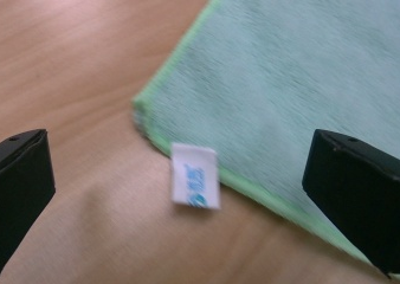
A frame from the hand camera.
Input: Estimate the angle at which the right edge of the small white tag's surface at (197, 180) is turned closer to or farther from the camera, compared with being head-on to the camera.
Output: 9 degrees farther
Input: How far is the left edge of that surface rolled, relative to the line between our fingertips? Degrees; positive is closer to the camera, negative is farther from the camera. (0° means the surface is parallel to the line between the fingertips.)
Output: 1
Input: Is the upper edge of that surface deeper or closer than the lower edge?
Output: Deeper
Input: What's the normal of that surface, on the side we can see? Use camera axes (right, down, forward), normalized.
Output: (0.16, -0.46, -0.87)
